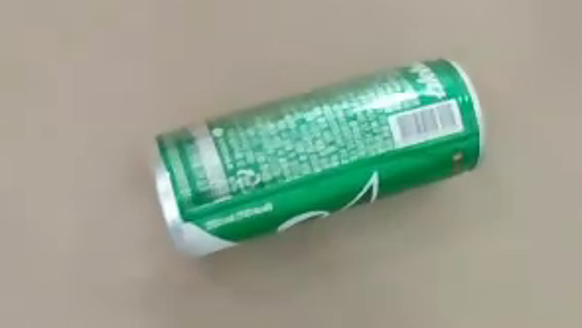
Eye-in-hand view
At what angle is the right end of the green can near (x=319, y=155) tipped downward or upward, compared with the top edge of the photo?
Up by 16 deg
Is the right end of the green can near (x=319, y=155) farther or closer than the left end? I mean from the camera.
Farther
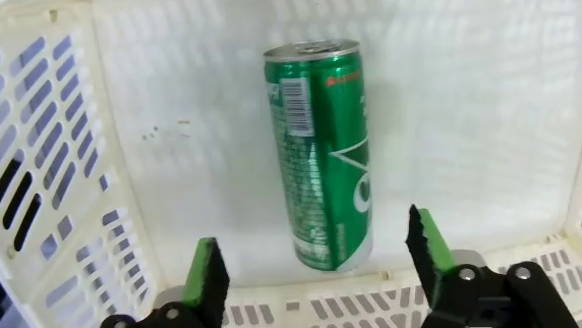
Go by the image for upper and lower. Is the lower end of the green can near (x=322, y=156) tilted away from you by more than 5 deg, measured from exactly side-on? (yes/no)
Yes
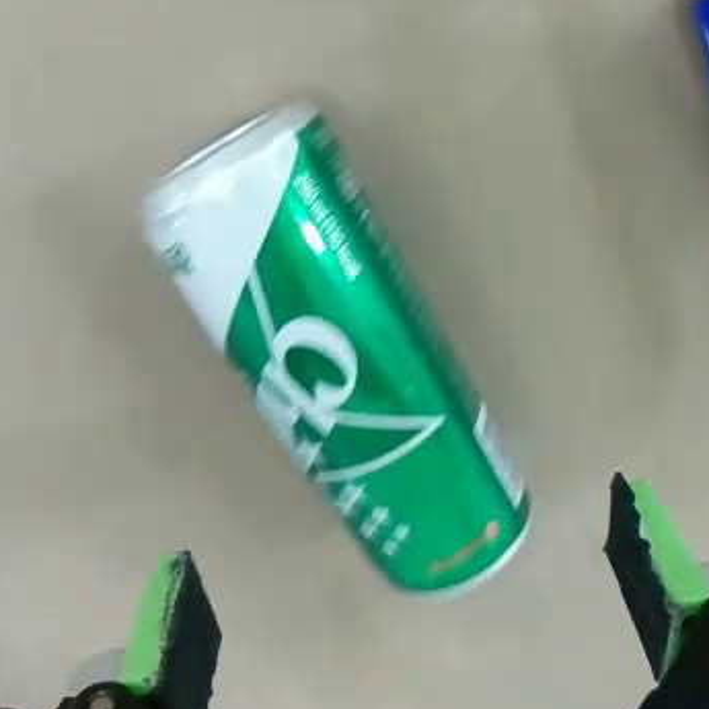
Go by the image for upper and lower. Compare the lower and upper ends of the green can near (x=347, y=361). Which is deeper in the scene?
Lower
